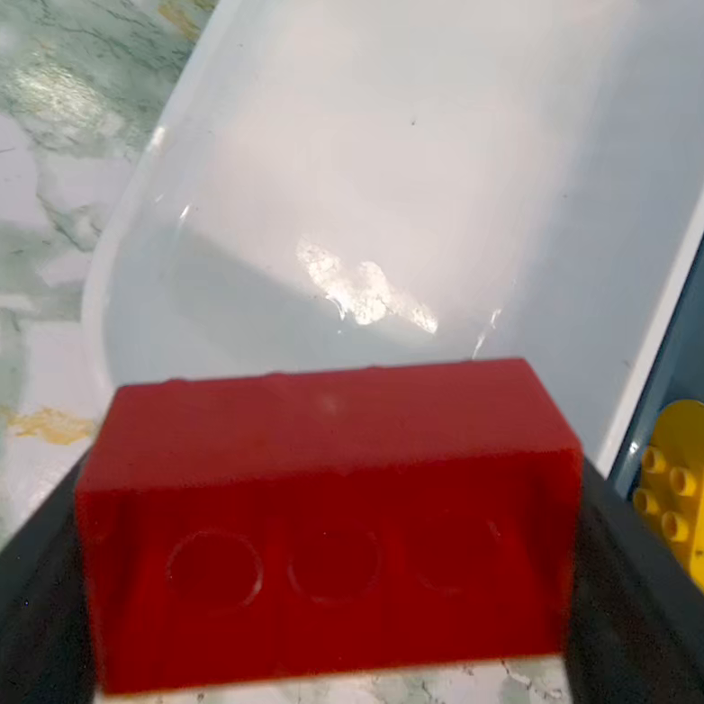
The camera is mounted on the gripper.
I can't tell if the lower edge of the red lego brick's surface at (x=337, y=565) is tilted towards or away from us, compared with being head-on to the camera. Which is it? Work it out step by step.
Normal (right, down, forward): x=0.10, y=0.39, z=-0.91
Result: away
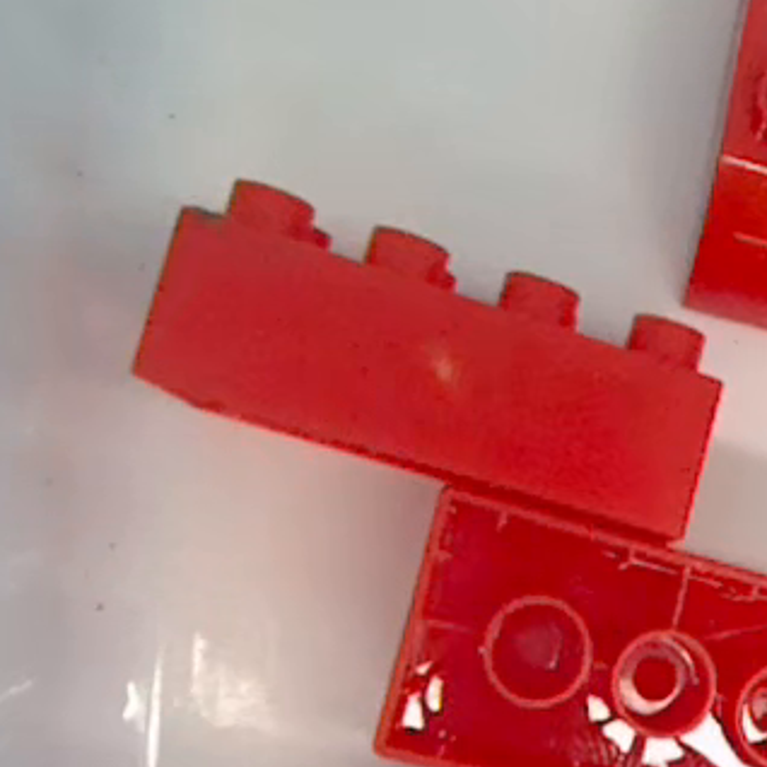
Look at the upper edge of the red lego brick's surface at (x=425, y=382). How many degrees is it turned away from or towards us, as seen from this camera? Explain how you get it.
Normal (right, down, forward): x=-0.07, y=-0.10, z=-0.99
Result: 6 degrees away
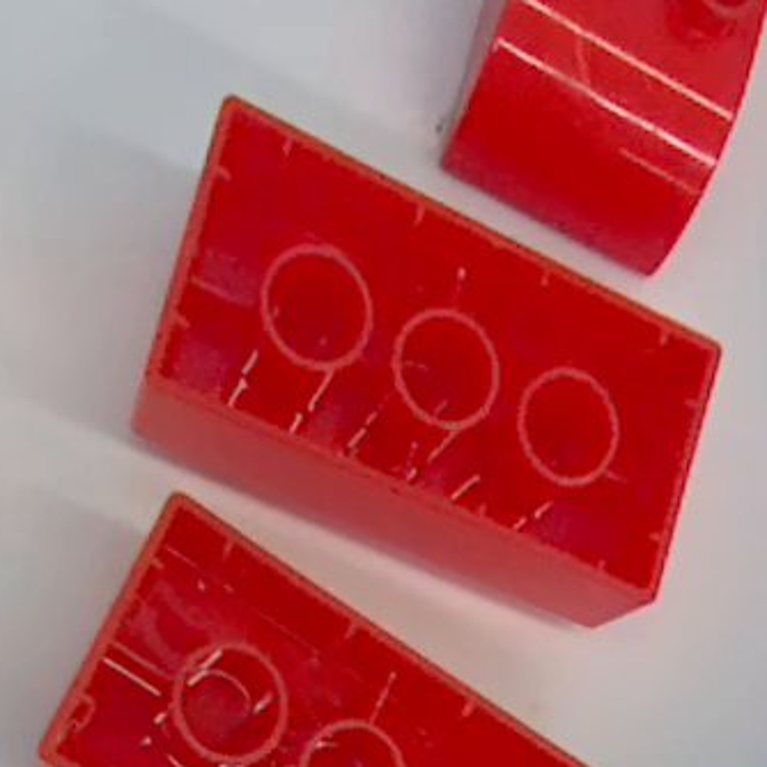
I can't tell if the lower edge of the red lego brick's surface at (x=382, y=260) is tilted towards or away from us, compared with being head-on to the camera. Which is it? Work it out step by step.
Normal (right, down, forward): x=0.23, y=-0.20, z=-0.95
Result: towards
